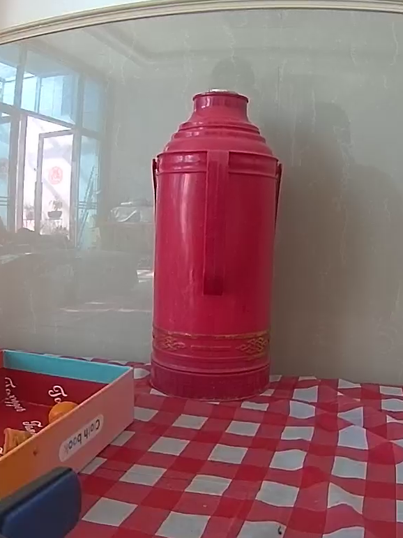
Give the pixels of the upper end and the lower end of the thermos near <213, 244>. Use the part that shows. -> <219, 90> and <209, 400>
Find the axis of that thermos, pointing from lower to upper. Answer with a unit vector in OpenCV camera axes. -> (0.02, -0.99, -0.10)
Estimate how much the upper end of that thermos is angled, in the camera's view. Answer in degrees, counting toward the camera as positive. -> 3
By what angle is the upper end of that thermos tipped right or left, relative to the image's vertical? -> right by 2 deg
